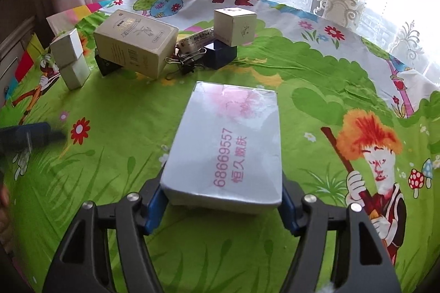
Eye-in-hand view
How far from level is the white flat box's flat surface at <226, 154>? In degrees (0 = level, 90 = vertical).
2°
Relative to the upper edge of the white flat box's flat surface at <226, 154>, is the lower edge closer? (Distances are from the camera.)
yes
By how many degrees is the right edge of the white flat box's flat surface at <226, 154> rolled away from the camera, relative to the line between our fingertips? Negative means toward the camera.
1
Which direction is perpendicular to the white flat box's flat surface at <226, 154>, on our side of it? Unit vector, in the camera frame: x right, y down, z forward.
x=0.02, y=-0.49, z=-0.87
